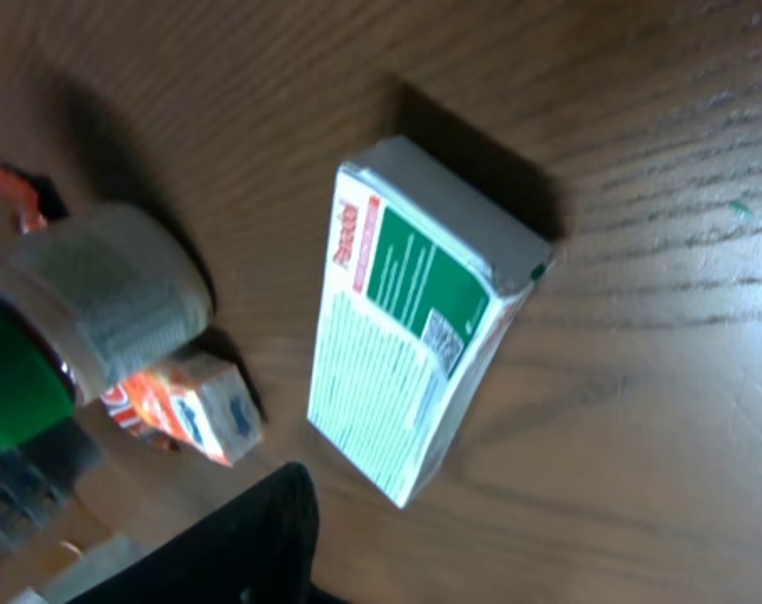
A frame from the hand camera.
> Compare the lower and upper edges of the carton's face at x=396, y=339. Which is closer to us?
The upper edge.
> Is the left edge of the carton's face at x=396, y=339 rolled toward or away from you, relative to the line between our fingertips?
Away from me.
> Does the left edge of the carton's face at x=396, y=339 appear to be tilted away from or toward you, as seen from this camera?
Away from me.
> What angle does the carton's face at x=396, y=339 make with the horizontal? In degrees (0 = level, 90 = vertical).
3°.
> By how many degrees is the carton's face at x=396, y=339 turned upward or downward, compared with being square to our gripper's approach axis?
9° downward.
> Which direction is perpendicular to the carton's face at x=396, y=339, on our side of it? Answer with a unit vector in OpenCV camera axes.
[-0.67, 0.48, -0.56]
